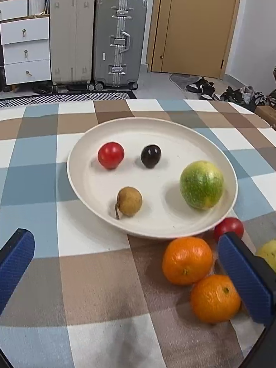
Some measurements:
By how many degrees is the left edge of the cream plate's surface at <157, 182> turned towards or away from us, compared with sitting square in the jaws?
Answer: towards by 4 degrees
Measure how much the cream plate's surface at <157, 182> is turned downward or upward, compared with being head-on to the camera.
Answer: up by 45 degrees
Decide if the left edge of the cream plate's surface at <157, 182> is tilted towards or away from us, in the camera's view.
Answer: towards
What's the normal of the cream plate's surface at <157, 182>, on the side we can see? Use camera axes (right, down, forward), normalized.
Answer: (0.12, -0.69, -0.72)
